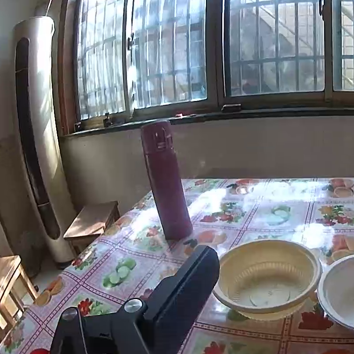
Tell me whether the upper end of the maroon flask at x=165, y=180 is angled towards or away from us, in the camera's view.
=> towards
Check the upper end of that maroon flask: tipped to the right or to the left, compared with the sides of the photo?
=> left
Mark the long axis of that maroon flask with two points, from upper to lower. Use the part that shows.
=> x=155, y=121 and x=181, y=238
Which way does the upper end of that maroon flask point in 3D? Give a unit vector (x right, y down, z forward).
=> (-0.20, -0.93, -0.32)
